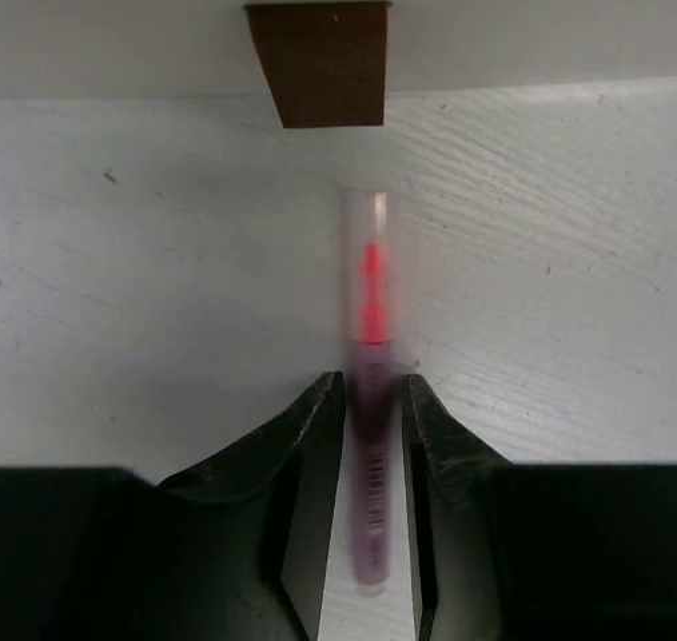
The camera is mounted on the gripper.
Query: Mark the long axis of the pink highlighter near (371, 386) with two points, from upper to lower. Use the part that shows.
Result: (369, 192) and (373, 594)
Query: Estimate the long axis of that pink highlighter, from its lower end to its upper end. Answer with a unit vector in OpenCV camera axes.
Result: (-0.02, -0.98, -0.20)
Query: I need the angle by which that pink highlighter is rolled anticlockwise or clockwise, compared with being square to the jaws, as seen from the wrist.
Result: 0°
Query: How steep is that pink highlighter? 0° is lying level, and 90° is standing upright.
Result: 1°
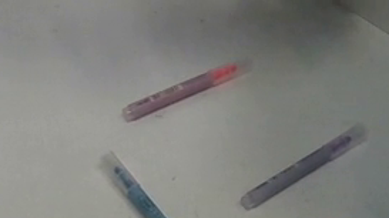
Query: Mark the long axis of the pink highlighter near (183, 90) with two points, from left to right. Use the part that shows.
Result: (123, 115) and (245, 65)
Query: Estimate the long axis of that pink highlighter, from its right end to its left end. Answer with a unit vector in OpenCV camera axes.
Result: (-0.83, 0.32, -0.46)
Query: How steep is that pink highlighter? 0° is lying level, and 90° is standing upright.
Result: 1°
